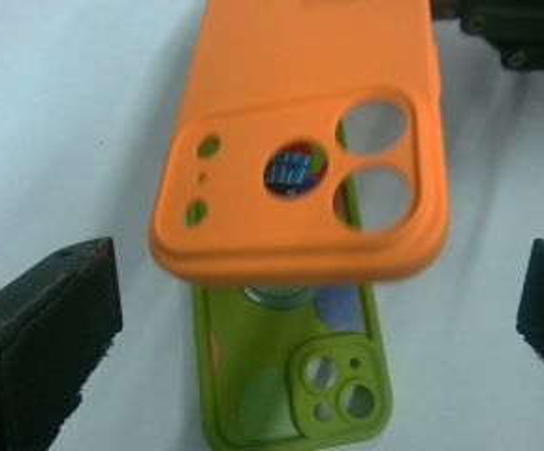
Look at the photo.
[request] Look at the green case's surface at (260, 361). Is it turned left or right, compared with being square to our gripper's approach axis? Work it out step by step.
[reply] Normal (right, down, forward): x=0.10, y=-0.31, z=-0.95
Fingers: x=0.02, y=-0.30, z=0.95
Result: Right
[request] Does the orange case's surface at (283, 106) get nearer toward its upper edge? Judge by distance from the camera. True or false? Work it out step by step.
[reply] Normal (right, down, forward): x=-0.30, y=-0.45, z=-0.84
Result: False
